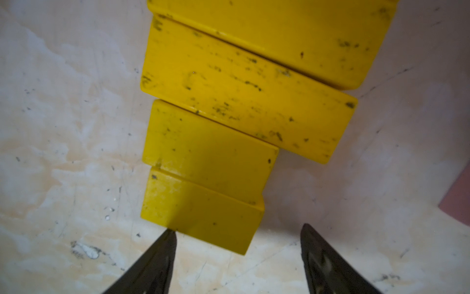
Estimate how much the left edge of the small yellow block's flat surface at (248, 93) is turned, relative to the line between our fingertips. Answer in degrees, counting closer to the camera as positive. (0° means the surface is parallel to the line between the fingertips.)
-3
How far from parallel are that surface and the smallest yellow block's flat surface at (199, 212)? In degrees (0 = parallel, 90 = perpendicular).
1°
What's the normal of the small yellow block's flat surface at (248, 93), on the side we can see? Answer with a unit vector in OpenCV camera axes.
[-0.07, 0.26, -0.96]
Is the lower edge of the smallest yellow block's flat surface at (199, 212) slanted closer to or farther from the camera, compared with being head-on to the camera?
farther
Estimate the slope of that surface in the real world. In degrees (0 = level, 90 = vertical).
1°
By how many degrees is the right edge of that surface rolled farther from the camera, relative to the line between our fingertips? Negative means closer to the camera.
-2
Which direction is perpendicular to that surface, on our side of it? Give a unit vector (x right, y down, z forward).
[-0.05, 0.25, -0.97]
